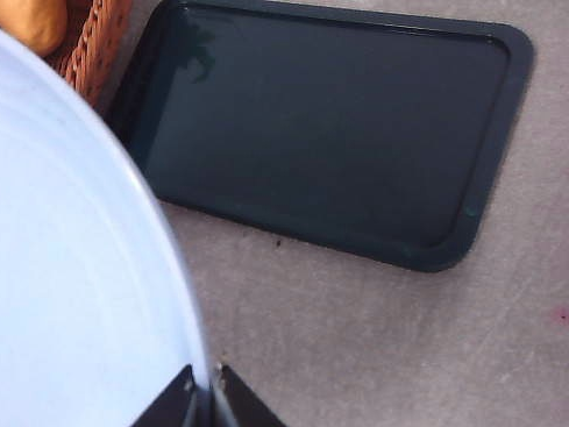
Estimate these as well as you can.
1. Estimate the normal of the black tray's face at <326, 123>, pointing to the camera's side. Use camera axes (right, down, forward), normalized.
x=-0.18, y=-0.36, z=-0.92
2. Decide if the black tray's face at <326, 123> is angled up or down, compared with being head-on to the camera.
up
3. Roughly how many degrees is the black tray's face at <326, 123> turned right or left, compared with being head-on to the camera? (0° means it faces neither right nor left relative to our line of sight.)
left by 8 degrees
